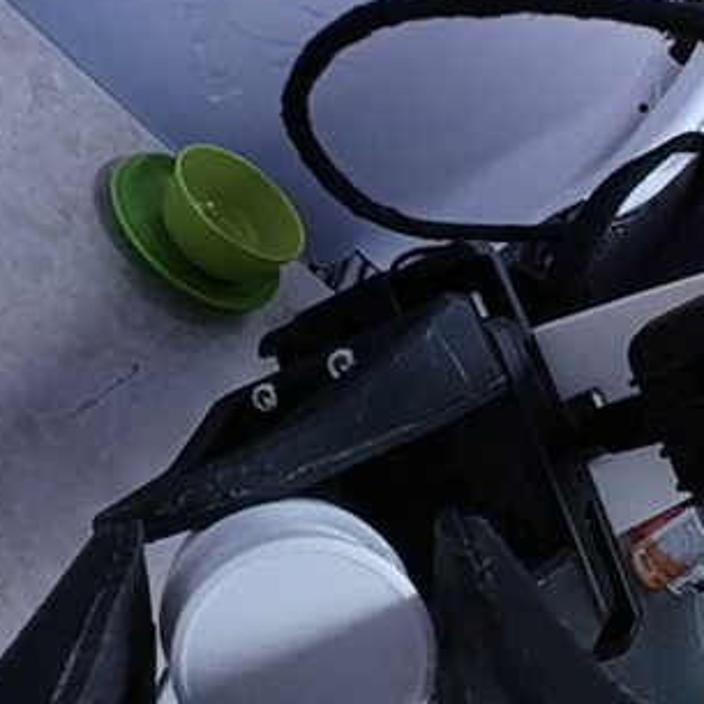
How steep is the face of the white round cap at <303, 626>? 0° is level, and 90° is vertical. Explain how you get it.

Normal (right, down, forward): x=0.19, y=-0.08, z=-0.98
Up: x=0.65, y=-0.58, z=-0.50
Result: 49°

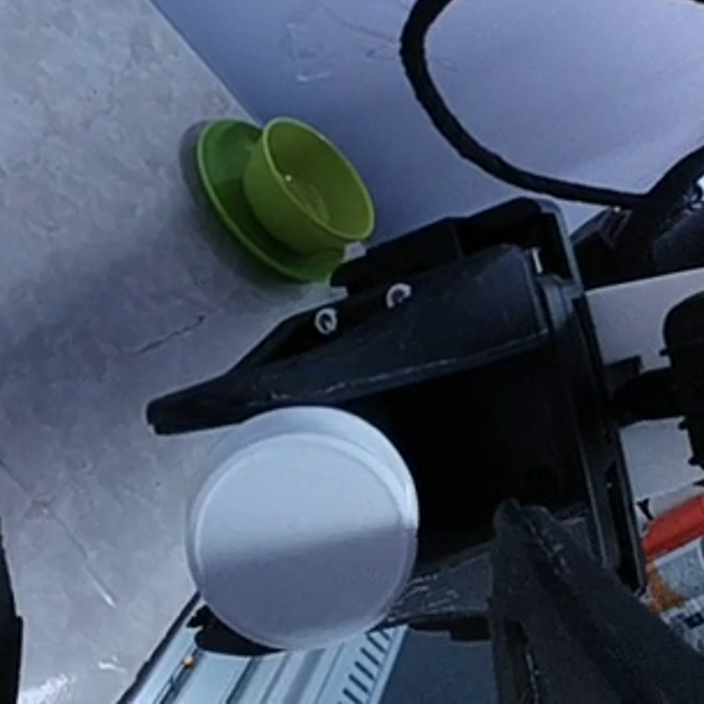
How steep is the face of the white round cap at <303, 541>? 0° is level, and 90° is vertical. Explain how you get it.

Normal (right, down, forward): x=0.06, y=-0.04, z=-1.00
Up: x=0.71, y=-0.47, z=-0.52
Result: 54°

